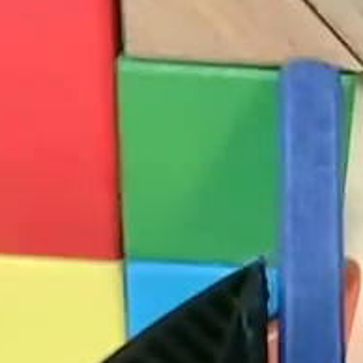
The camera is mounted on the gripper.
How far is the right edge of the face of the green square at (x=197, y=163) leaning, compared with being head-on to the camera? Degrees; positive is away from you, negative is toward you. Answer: -7
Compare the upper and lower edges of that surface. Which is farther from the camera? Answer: Lower.
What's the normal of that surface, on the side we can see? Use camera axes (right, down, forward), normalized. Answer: [-0.13, 0.51, -0.85]
